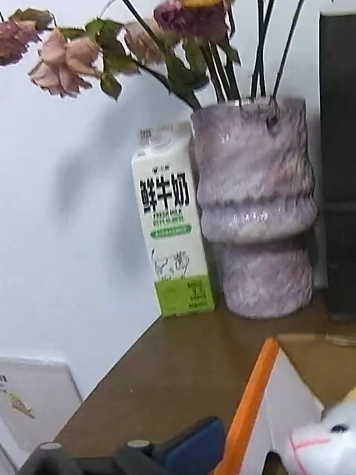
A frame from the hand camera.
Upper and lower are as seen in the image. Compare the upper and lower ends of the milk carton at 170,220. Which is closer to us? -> the upper end
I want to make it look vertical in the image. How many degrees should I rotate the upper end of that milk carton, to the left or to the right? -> turn it 9° to the right
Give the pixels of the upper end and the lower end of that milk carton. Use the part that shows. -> 158,126 and 188,314
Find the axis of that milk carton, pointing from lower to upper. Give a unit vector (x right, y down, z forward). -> x=-0.19, y=-0.96, z=-0.19
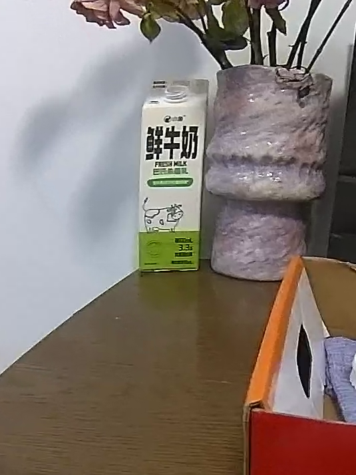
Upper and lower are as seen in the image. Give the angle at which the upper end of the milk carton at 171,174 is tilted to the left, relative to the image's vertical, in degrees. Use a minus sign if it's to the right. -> -1
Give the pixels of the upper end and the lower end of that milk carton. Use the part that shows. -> 175,79 and 172,270
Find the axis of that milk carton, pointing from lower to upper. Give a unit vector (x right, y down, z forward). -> x=-0.03, y=-0.98, z=-0.17
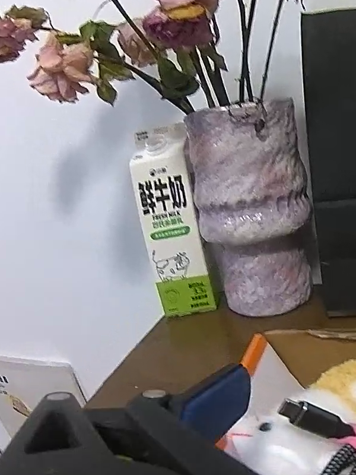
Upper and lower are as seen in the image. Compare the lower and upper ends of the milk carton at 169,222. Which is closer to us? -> the upper end
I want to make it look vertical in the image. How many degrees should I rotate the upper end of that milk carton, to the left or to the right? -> turn it 11° to the right
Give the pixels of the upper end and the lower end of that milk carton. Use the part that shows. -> 153,128 and 191,314
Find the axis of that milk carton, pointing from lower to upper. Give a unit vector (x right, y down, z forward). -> x=-0.22, y=-0.96, z=-0.20
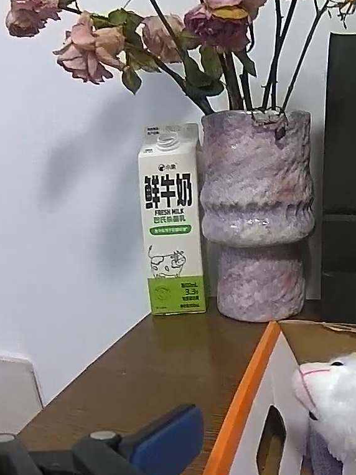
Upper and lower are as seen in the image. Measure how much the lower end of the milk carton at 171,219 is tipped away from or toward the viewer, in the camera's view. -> 7° away from the viewer
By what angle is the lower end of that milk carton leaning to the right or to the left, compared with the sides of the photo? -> 3° to the right
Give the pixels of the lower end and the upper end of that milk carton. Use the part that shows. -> 178,315 and 169,124
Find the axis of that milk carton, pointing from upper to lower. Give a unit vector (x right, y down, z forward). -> x=0.07, y=0.98, z=0.16
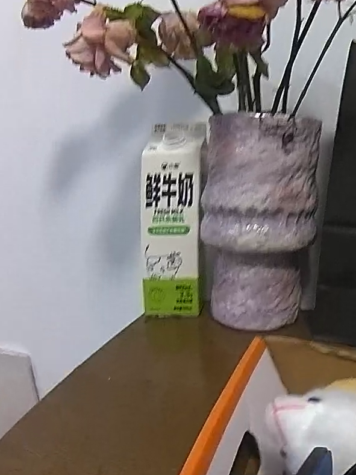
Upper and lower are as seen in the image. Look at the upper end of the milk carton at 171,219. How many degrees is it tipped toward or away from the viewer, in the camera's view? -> 8° toward the viewer
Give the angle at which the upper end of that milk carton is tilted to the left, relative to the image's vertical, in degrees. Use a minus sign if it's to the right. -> 0
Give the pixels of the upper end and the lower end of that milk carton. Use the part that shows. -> 175,123 and 174,316
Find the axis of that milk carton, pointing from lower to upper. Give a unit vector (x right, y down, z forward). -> x=-0.03, y=-0.99, z=-0.17
